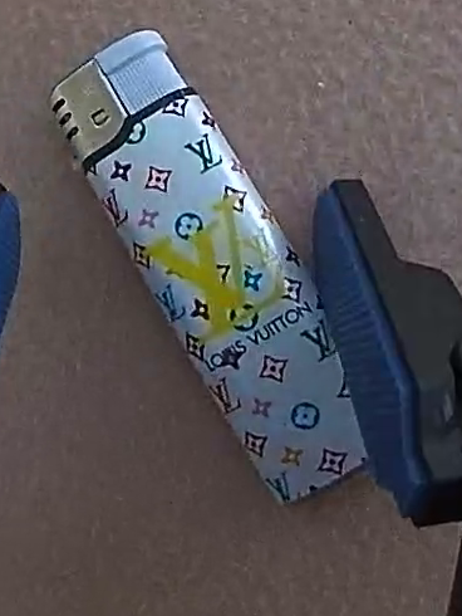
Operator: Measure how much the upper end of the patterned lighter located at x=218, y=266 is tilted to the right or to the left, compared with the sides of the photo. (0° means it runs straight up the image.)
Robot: 27 degrees left.
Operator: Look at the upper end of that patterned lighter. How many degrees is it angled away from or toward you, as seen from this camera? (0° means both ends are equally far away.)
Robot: 6 degrees away.
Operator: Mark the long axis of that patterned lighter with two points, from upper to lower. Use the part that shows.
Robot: x=106, y=46 and x=333, y=482
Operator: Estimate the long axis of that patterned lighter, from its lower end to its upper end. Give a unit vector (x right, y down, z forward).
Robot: x=-0.46, y=-0.89, z=0.04
